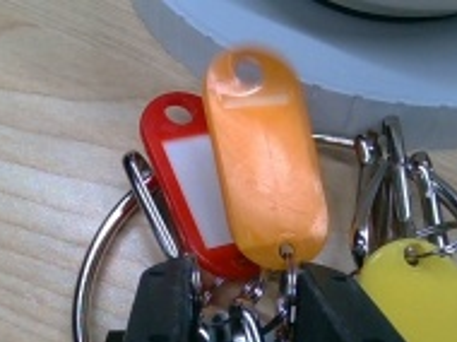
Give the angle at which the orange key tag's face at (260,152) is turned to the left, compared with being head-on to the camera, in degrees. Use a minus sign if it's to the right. -5
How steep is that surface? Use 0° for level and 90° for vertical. 13°
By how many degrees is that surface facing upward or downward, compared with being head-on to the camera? upward by 26°
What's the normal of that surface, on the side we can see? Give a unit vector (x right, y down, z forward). (0.02, -0.40, -0.91)
